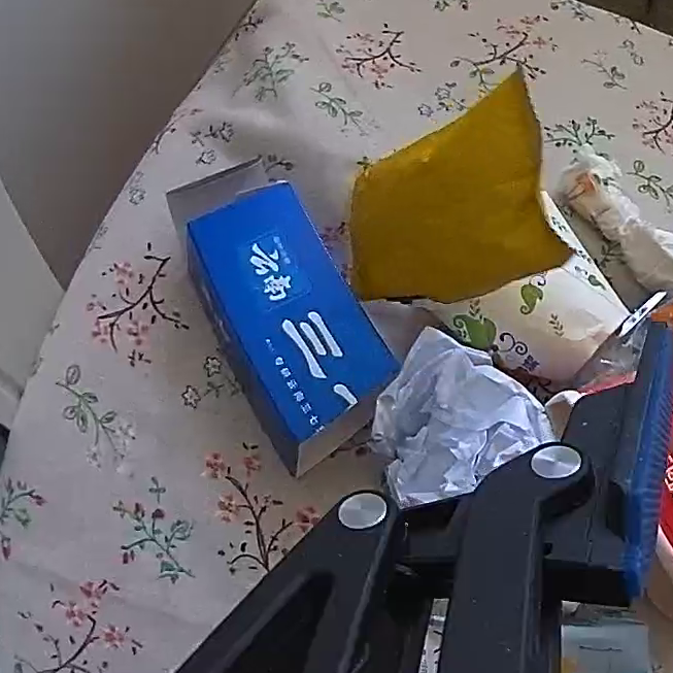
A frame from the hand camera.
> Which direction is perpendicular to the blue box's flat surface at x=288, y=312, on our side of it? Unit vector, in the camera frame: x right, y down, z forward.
x=0.04, y=-0.38, z=-0.93
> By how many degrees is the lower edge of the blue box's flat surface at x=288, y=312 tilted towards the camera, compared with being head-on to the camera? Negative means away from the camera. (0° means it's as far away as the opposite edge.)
24
